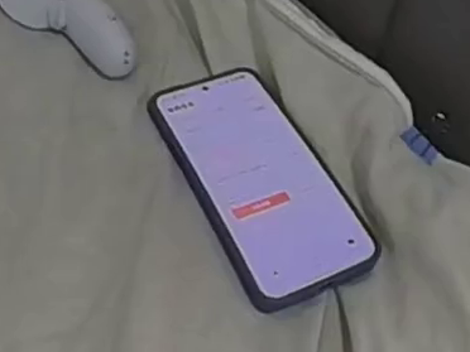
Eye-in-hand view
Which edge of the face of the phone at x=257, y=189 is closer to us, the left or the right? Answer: Left.
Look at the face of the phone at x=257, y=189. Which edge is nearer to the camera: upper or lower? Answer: Lower.
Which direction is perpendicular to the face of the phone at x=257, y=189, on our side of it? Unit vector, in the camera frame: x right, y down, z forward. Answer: (0.19, -0.66, -0.73)
